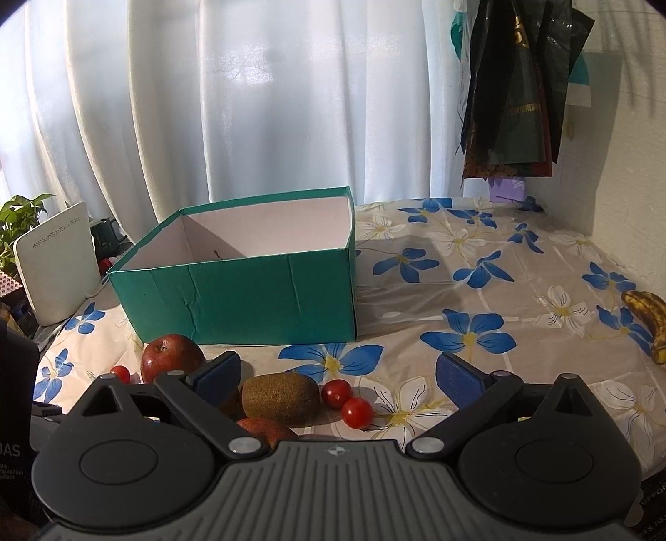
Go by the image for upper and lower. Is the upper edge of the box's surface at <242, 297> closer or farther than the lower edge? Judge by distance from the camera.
closer
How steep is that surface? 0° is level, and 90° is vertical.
90 degrees
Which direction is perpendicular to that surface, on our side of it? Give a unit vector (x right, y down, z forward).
[-0.03, 0.52, -0.85]
